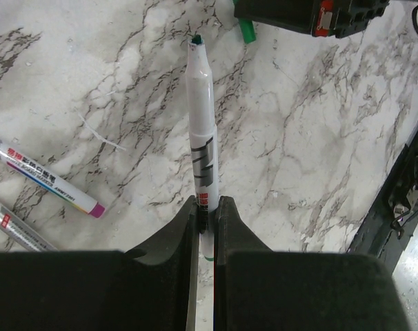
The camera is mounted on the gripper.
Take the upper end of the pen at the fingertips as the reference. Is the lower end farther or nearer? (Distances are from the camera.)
farther
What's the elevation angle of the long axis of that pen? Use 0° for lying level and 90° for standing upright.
32°
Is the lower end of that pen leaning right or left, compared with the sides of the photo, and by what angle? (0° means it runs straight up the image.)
right by 4°
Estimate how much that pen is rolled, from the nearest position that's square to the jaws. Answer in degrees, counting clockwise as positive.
0
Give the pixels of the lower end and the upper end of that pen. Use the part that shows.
<211, 260> and <196, 34>
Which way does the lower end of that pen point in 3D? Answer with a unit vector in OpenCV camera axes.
x=0.04, y=0.75, z=0.66
